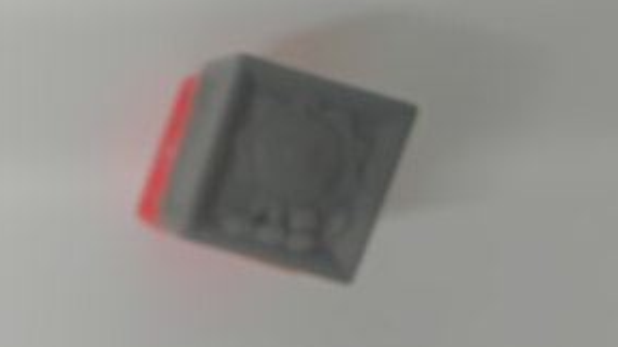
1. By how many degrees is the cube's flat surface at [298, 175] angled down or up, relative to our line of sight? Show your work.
Normal (right, down, forward): (0.24, 0.04, -0.97)
Result: 2° down.
